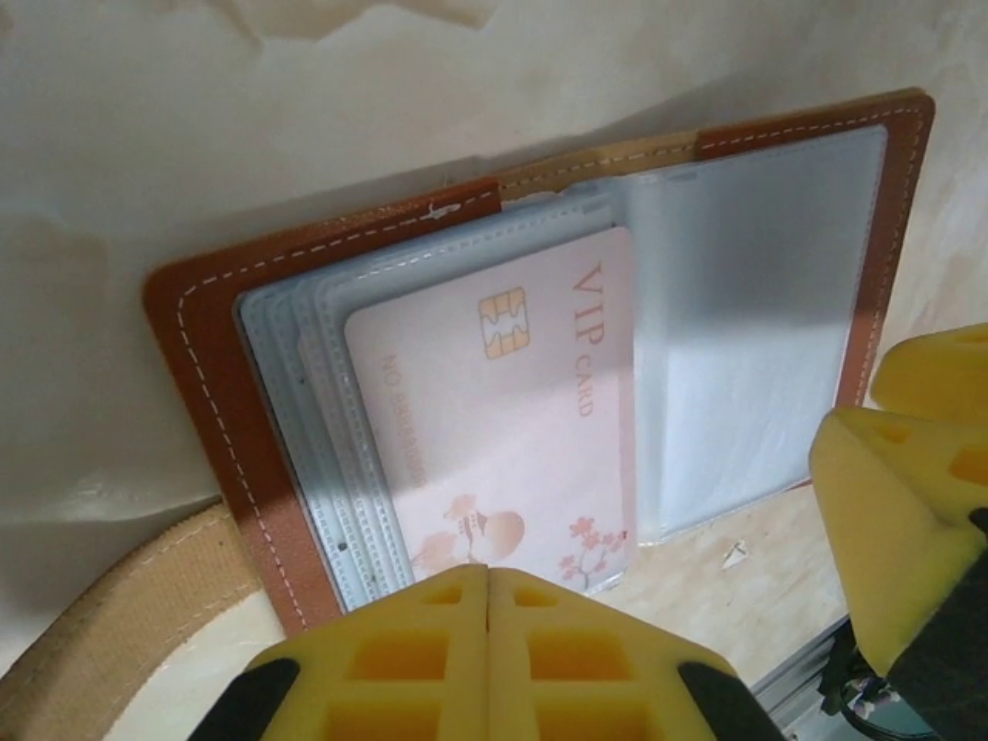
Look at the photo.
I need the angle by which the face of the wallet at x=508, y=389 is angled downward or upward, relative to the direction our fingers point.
downward by 1°
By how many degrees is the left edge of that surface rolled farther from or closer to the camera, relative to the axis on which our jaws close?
closer to the camera by 26°
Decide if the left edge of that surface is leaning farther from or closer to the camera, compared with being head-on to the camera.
closer to the camera
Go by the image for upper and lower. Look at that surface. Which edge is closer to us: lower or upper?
the upper edge
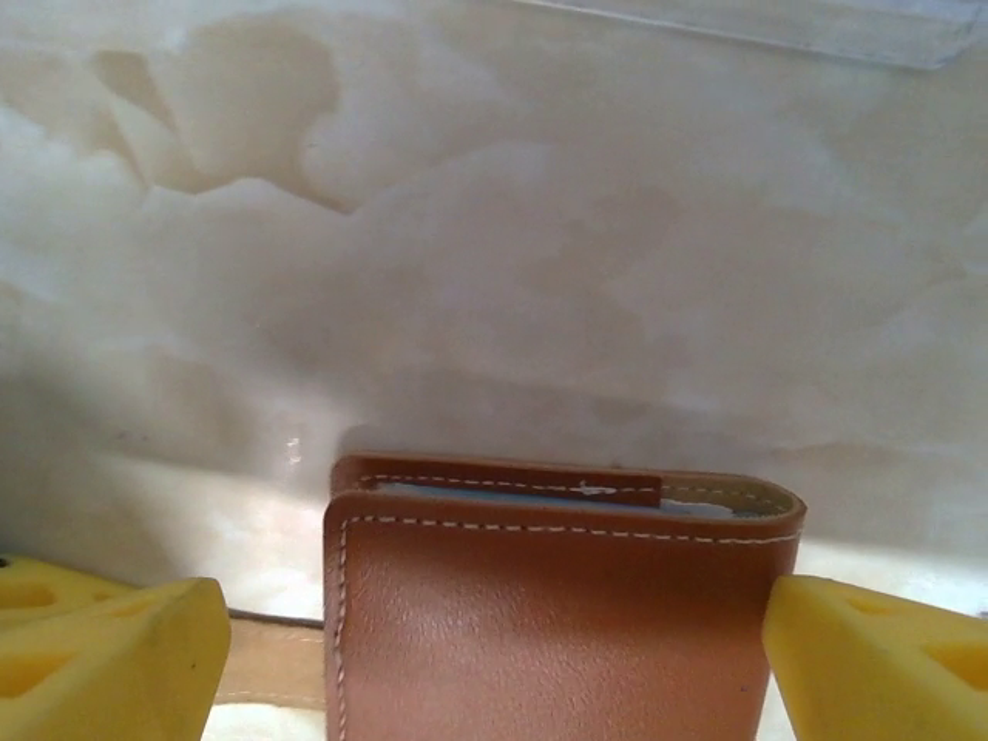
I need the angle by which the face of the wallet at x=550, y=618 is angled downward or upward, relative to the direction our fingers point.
upward by 8°
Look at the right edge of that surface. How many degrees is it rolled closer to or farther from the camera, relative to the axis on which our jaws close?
closer to the camera by 3°
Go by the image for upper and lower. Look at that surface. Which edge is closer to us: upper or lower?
the upper edge
